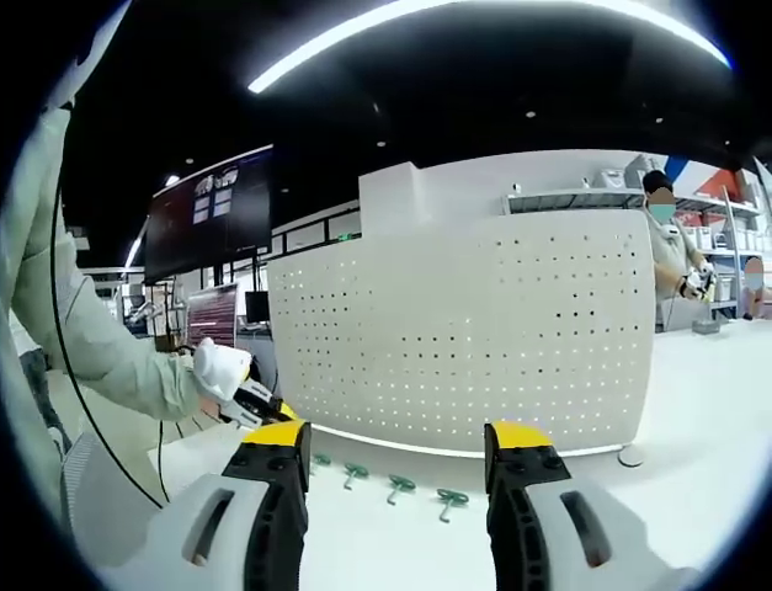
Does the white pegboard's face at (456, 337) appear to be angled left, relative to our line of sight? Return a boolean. true
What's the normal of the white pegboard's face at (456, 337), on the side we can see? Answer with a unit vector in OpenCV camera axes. (-0.45, 0.05, -0.89)
